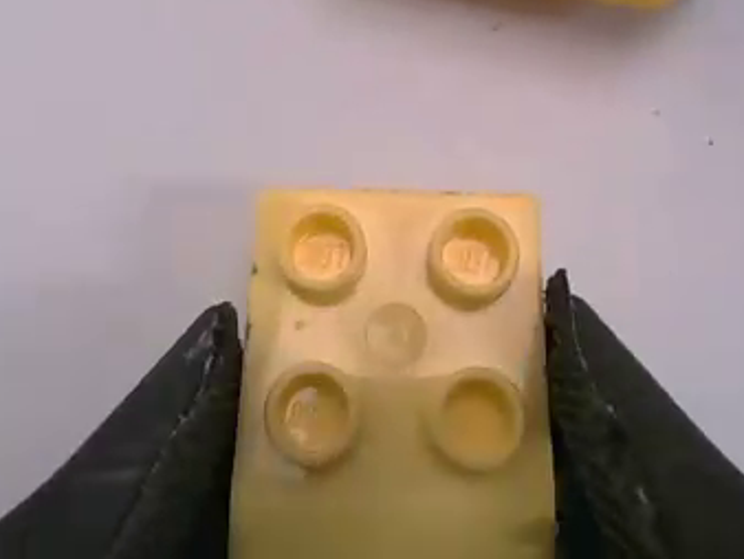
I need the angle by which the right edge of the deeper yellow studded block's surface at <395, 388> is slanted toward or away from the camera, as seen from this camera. Away by 1 deg
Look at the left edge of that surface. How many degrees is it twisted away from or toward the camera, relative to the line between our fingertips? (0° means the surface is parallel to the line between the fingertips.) 0 deg
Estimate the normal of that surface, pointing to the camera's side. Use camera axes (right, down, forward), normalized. x=0.00, y=-0.16, z=-0.99
